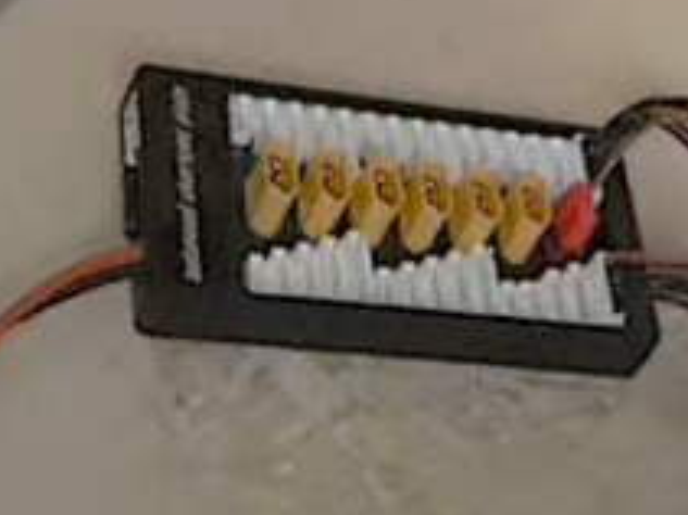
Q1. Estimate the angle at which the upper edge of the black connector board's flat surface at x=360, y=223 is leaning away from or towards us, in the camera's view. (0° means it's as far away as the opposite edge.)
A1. 32 degrees away

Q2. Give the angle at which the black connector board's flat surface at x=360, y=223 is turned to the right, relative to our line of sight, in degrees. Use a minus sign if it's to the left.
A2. 21

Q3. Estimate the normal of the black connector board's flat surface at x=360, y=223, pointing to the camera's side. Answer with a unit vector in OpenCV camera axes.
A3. [0.31, -0.50, -0.81]

